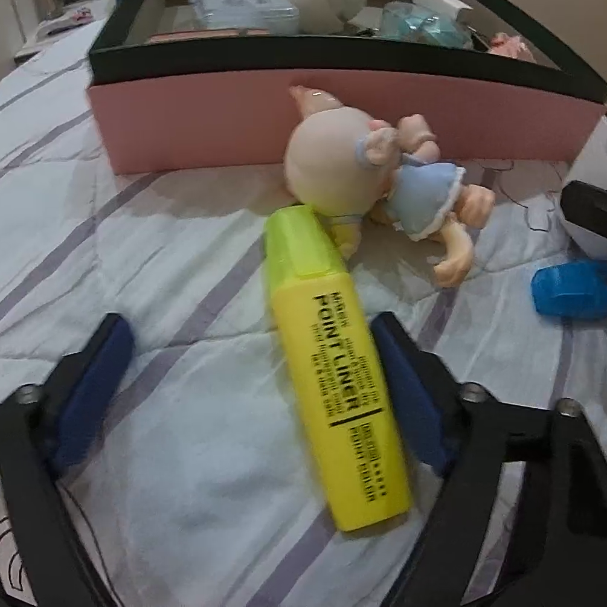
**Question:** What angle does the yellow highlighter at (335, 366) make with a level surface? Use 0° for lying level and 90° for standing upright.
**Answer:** 7 deg

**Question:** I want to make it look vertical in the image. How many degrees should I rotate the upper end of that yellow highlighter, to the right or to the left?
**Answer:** Turn it to the right by 17 deg

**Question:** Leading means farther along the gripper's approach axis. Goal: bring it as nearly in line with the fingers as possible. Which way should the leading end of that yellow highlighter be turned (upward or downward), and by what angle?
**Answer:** Turn it downward by 43 deg

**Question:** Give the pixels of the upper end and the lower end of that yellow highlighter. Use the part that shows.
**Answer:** (284, 208) and (379, 522)

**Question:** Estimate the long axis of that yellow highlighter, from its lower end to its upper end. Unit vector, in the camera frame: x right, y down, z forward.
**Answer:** [-0.29, -0.92, 0.27]

